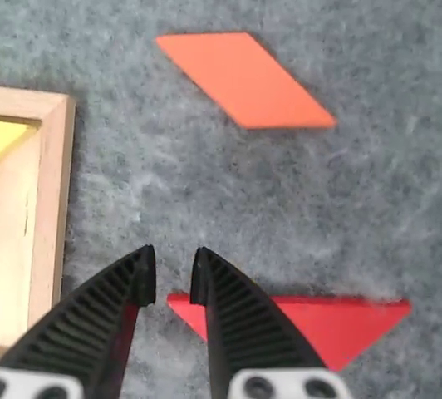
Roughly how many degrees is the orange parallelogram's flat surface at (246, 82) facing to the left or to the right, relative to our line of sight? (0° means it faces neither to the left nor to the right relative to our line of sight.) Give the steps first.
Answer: Normal (right, down, forward): [0.05, 0.09, -0.99]
Result: right by 6 degrees
